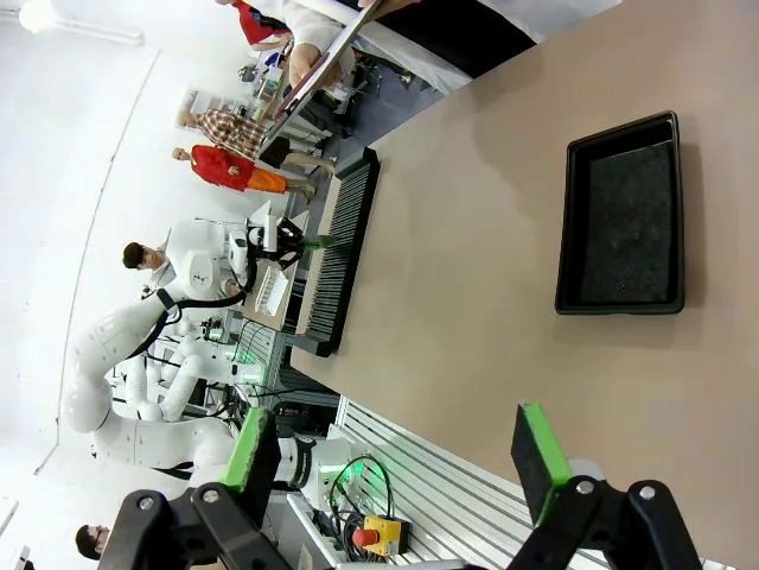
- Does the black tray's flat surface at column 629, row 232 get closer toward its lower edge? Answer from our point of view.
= Yes
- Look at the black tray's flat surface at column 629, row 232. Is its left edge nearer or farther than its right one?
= Farther
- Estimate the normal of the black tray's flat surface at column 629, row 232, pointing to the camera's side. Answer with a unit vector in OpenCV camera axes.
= x=-0.85, y=-0.25, z=-0.46
